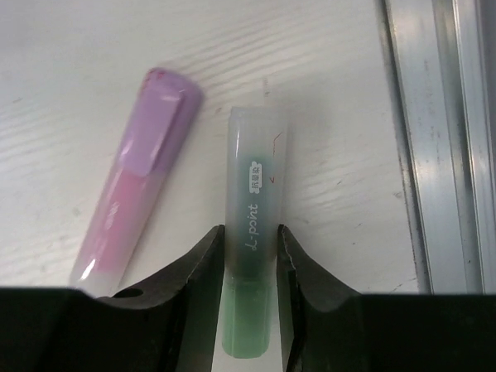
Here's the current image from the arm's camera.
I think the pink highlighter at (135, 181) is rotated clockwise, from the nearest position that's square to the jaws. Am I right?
Yes
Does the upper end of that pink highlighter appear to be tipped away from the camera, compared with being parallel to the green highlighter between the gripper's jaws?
No
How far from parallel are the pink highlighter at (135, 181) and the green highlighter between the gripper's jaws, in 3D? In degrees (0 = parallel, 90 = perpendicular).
26°
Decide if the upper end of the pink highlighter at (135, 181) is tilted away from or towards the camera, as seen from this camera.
Towards
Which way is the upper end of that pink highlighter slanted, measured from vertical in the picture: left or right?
Right
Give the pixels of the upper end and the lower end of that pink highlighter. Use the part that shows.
(177, 74) and (91, 294)
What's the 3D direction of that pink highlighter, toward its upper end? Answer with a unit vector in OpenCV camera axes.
(0.45, -0.83, -0.34)
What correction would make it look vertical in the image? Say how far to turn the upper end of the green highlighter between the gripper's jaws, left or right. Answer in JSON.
{"turn": "left", "degrees": 5}
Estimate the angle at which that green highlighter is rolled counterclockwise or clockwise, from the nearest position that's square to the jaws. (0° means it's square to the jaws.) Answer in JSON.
{"direction": "clockwise", "degrees": 6}
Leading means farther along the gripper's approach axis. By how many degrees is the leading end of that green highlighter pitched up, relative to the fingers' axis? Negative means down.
49
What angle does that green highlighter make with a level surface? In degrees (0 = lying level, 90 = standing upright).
7°
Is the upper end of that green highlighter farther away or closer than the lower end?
Closer
